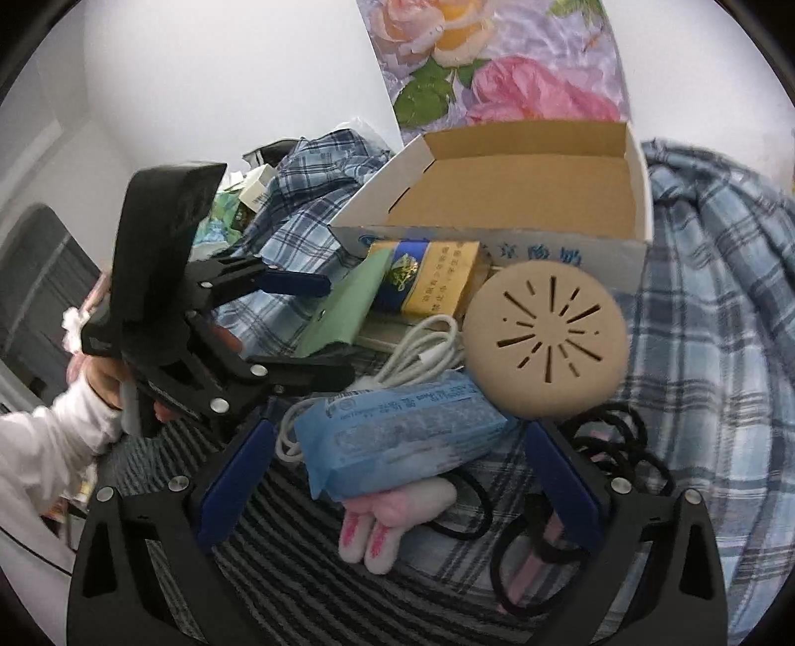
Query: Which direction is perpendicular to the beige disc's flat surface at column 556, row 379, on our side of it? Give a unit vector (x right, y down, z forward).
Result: [-0.27, -0.53, -0.81]
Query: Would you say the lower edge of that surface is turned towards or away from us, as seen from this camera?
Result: Towards us
